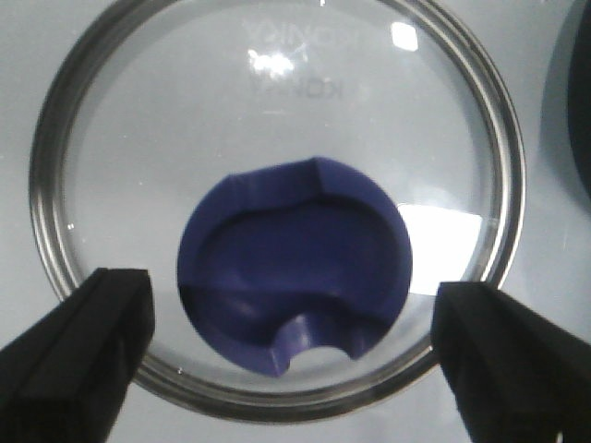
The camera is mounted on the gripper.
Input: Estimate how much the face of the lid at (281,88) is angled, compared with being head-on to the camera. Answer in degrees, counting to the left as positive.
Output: -2
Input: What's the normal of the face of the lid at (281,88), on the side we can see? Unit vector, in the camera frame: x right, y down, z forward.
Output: x=0.07, y=0.31, z=-0.95
